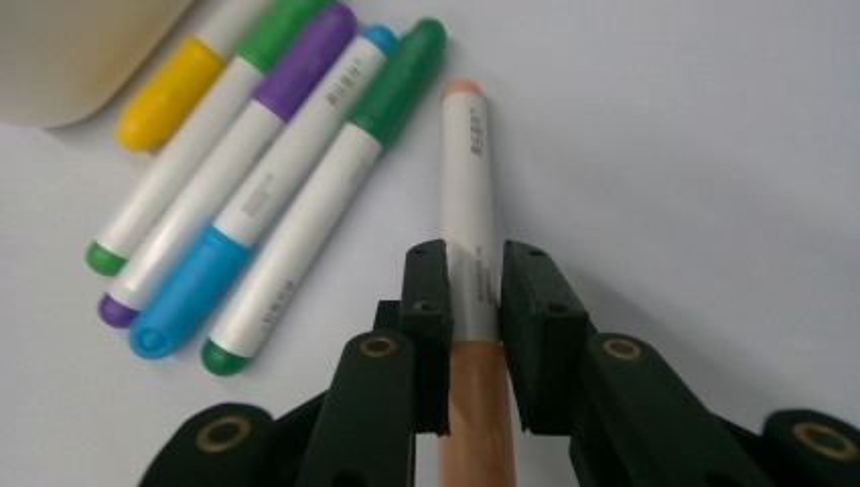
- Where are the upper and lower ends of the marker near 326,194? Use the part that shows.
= 439,23 and 211,370
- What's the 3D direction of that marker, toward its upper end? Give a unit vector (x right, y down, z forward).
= (0.53, -0.84, 0.09)
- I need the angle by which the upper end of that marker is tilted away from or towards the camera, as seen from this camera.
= 4° away from the camera.
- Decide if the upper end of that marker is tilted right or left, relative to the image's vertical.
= Right.
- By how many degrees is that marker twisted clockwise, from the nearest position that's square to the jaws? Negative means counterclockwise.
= 34
